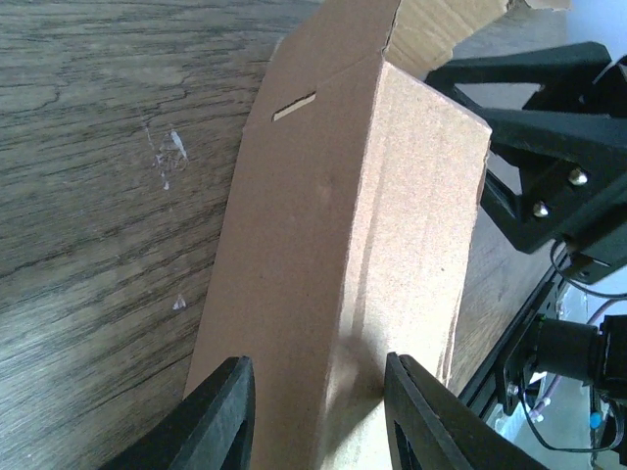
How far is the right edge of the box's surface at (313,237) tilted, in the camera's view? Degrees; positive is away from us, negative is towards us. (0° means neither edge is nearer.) -56
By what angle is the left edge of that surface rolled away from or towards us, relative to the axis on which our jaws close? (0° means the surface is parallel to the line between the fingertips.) 53 deg away
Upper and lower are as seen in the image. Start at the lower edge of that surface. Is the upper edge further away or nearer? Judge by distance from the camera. further away
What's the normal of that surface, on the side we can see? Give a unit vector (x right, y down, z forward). [-0.81, -0.23, -0.54]
